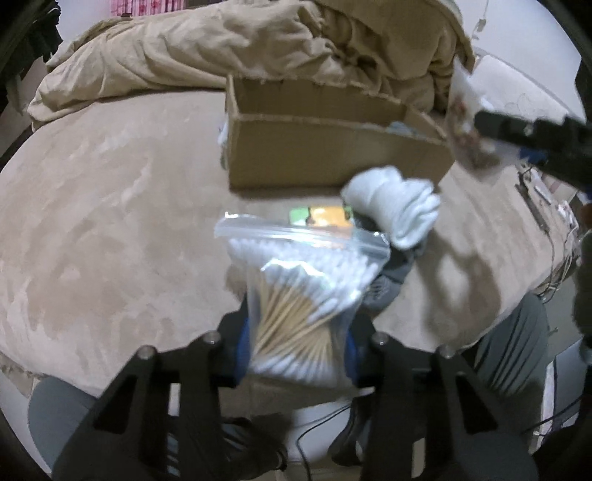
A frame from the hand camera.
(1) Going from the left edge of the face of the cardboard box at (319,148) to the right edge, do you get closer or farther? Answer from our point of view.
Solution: Farther
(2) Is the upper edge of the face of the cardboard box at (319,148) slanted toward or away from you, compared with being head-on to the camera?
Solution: Toward
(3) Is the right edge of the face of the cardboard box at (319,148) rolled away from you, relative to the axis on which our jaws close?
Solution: Yes
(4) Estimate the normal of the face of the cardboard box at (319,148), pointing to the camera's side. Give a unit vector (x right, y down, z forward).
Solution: [0.25, 0.85, -0.47]
